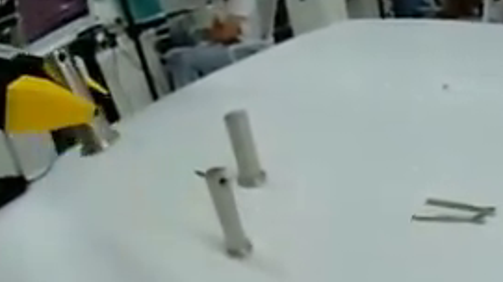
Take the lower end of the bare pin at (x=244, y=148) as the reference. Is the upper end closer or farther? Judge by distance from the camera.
closer

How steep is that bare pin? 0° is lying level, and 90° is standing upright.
89°

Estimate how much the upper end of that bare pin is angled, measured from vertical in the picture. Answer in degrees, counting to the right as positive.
-14

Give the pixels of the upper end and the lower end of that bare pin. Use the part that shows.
(x=234, y=110) and (x=253, y=187)

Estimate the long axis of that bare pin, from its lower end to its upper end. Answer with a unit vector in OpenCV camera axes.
x=-0.21, y=-0.90, z=-0.37

